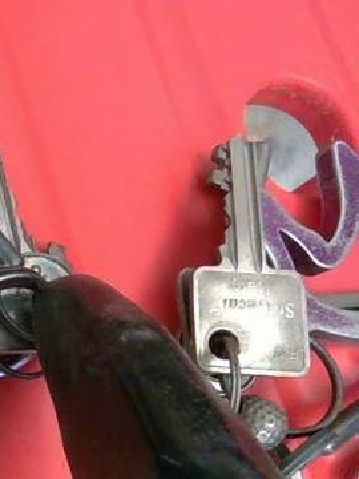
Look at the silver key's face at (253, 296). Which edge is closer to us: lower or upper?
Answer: Lower
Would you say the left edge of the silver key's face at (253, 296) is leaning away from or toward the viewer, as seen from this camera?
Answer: Toward
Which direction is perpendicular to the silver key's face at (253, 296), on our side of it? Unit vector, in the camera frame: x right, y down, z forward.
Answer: x=0.42, y=-0.42, z=-0.80
